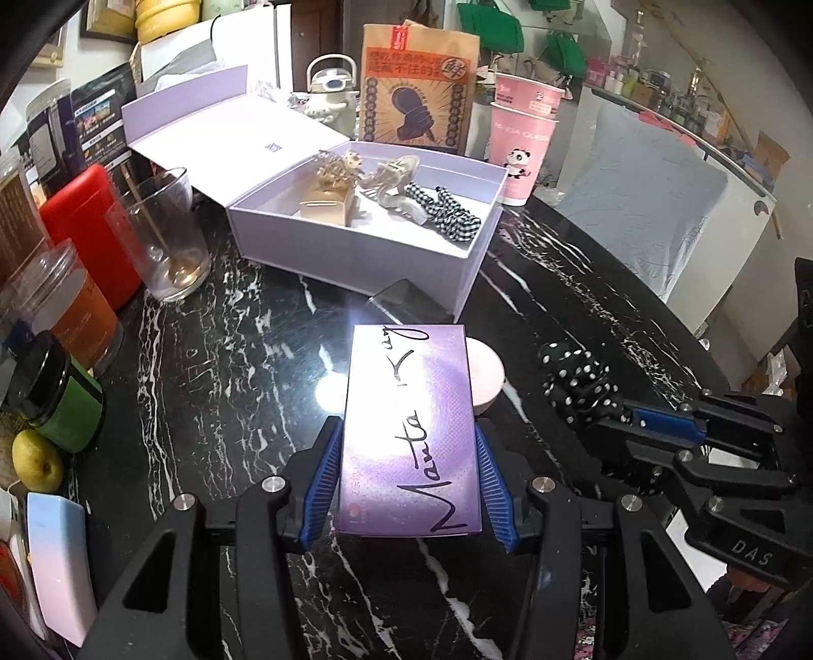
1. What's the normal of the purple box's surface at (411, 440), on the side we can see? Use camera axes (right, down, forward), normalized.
[0.03, -0.58, -0.81]
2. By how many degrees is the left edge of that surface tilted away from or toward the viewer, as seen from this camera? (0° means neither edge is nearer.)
3 degrees toward
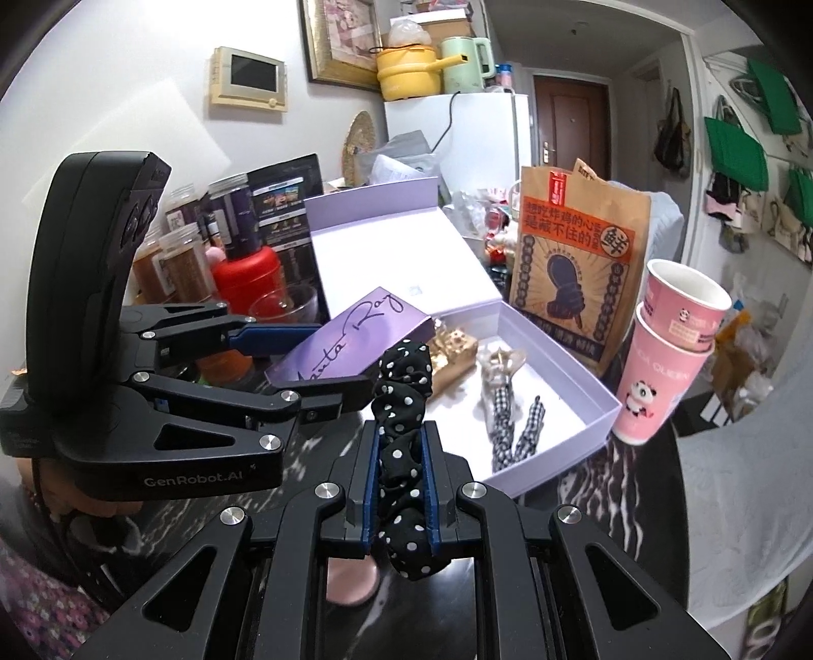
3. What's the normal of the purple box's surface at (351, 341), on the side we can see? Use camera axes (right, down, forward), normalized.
[-0.27, -0.67, -0.69]
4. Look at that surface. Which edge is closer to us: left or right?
right
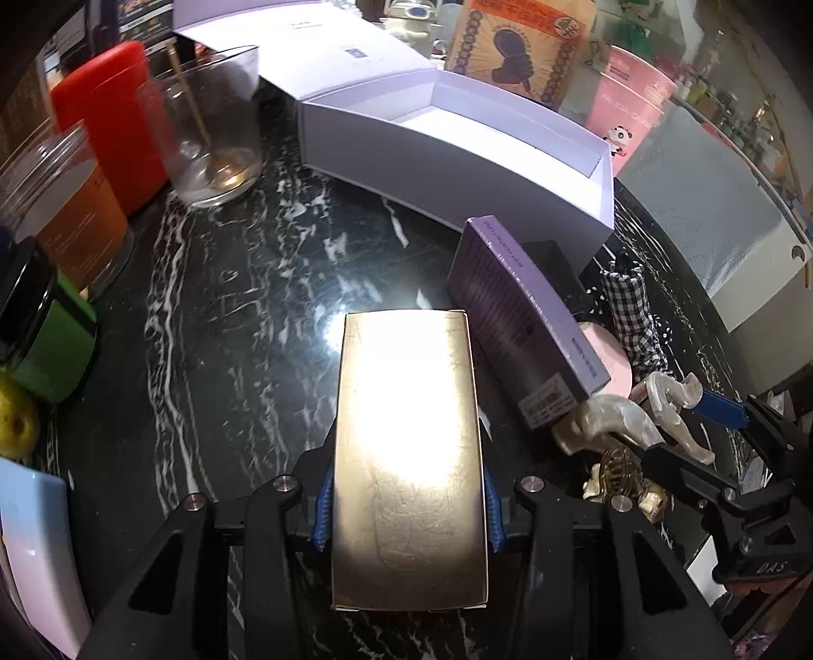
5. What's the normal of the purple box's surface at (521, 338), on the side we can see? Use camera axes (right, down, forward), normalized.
[-0.89, 0.34, -0.32]
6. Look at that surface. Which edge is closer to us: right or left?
right
